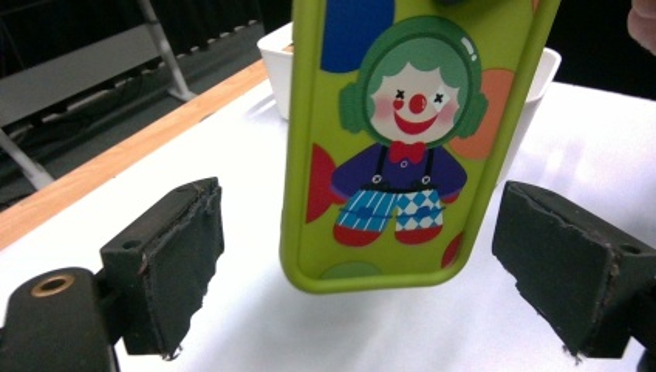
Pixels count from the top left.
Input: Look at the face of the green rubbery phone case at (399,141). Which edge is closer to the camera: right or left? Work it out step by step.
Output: Normal (right, down, forward): x=0.18, y=0.42, z=-0.89
Result: Left
